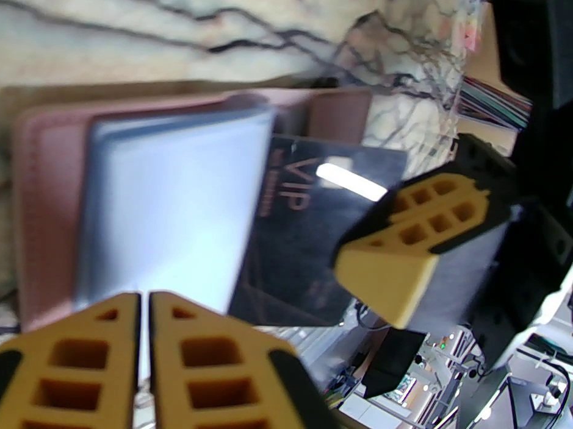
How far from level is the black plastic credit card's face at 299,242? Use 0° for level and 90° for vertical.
47°.
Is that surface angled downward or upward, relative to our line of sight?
Down.
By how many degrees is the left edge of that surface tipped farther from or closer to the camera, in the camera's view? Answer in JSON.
{"direction": "closer", "degrees": 11}
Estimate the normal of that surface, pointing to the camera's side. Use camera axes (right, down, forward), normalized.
x=0.12, y=0.53, z=-0.84
